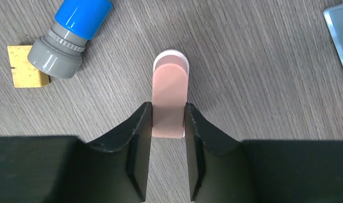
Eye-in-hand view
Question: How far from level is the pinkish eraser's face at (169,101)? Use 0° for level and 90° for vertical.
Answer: 6°.

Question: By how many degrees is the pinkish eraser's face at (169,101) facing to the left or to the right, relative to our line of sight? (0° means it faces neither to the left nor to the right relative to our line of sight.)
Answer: 0°.

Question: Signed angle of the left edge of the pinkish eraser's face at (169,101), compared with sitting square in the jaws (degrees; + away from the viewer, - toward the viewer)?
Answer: -1

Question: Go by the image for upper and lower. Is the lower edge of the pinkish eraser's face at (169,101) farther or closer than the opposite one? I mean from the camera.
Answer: Farther.

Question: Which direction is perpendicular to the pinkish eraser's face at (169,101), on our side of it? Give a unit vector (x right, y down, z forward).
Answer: [0.02, 0.40, -0.92]

